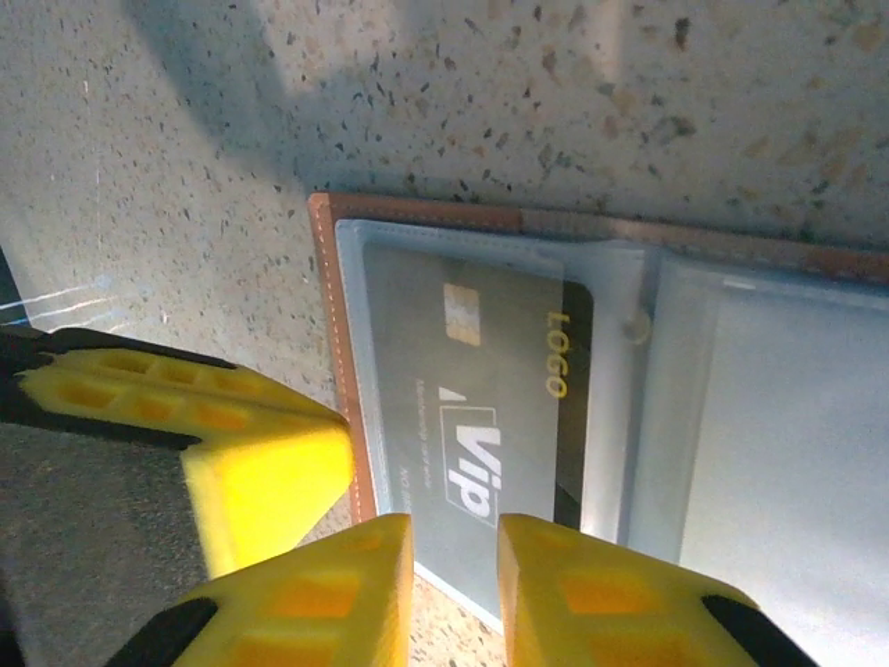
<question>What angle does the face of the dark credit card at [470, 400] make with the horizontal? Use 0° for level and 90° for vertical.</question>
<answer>1°</answer>
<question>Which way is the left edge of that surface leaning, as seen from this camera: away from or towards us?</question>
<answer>away</answer>
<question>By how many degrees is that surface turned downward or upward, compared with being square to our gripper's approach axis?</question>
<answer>1° down</answer>
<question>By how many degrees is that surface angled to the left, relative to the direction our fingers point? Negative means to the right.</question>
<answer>42</answer>
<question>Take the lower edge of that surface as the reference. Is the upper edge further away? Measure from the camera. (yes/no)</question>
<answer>no</answer>
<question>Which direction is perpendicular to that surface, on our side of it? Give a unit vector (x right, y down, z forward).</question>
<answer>[-0.67, 0.34, -0.66]</answer>
